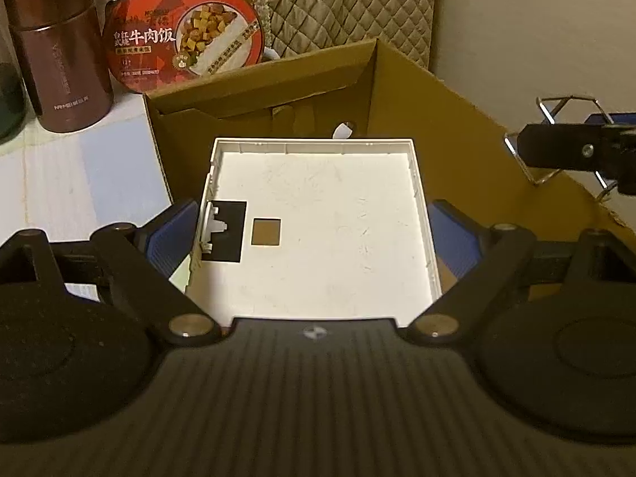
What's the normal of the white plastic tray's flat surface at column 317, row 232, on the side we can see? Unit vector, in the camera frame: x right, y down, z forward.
x=-0.03, y=-0.50, z=-0.87
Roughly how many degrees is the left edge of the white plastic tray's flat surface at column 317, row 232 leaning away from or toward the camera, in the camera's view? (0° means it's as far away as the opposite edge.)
Away by 2°
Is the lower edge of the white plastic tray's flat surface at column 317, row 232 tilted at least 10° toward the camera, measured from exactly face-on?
Yes
